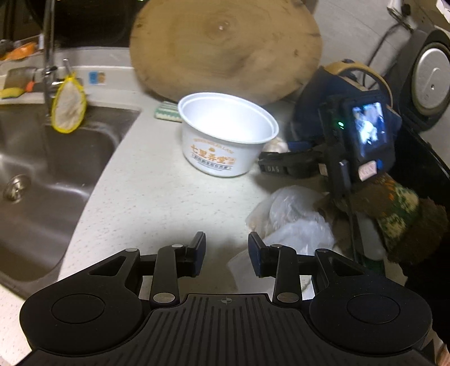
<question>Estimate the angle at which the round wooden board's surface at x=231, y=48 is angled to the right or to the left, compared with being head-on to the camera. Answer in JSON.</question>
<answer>{"direction": "left", "degrees": 1}</answer>
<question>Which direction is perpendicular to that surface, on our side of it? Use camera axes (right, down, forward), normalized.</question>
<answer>x=-0.05, y=0.45, z=-0.89</answer>
